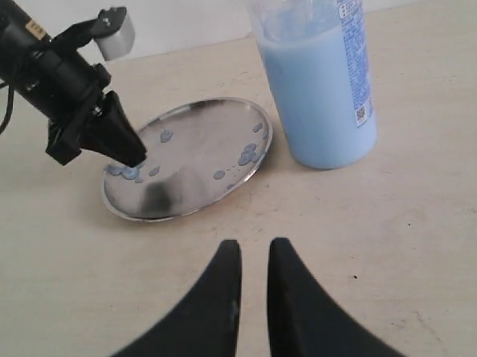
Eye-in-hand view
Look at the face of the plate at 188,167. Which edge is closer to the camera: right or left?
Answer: right
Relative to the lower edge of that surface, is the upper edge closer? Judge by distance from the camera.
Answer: no
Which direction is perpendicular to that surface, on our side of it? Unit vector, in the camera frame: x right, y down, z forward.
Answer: (-0.33, -0.70, -0.64)
